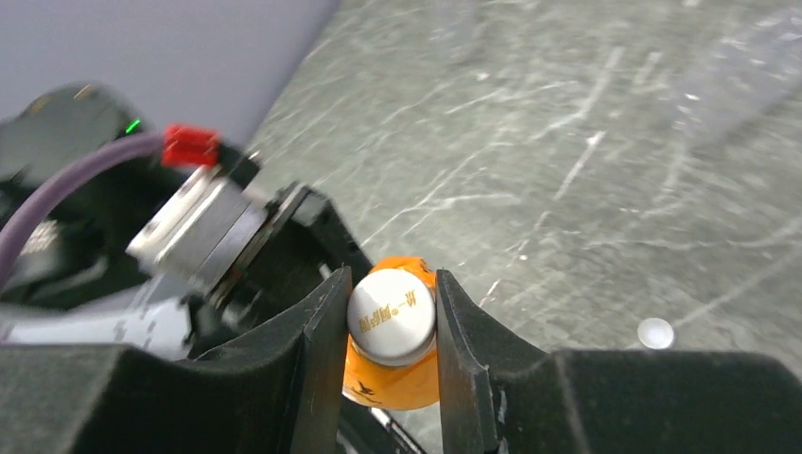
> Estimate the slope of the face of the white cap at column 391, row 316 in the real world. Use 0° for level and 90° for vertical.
20 degrees
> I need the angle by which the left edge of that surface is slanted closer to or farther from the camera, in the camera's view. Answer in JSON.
{"direction": "farther", "degrees": 7}
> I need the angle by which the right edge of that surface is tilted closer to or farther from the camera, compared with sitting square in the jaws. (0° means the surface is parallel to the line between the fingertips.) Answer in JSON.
{"direction": "closer", "degrees": 4}
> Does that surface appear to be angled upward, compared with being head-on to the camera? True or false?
true
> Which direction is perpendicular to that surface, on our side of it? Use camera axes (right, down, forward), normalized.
x=-0.10, y=-0.35, z=-0.93
